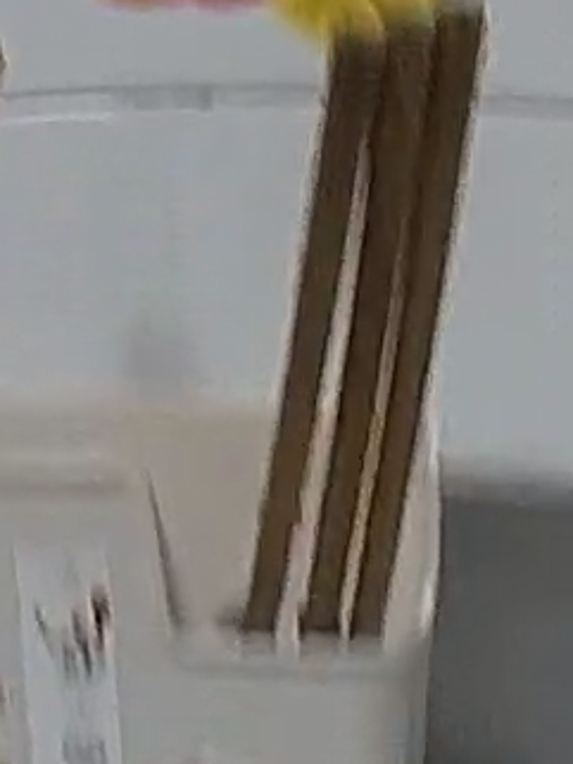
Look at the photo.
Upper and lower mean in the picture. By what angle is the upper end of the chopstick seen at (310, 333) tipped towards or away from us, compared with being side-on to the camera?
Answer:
towards by 39 degrees
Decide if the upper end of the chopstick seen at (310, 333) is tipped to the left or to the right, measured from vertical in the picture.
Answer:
right
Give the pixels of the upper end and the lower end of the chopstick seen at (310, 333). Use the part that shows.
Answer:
(358, 34) and (257, 635)
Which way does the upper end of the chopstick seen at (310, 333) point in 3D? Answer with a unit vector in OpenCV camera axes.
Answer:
[0.13, -0.76, -0.63]
